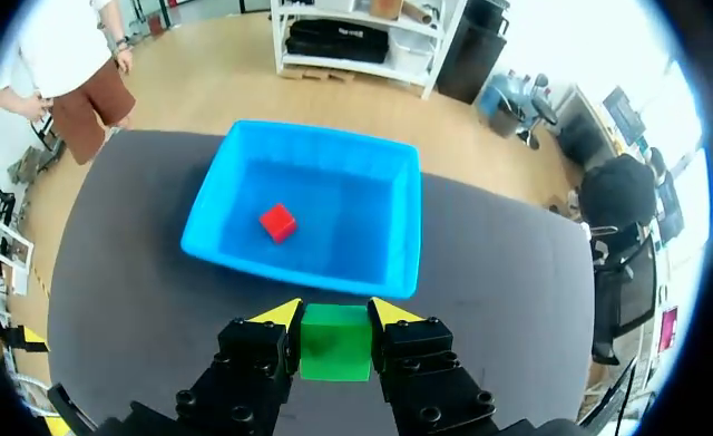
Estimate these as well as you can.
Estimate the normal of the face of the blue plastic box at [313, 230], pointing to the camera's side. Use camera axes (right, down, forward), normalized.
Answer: [0.14, -0.40, -0.91]
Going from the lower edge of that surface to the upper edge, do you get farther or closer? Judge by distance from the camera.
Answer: Farther.
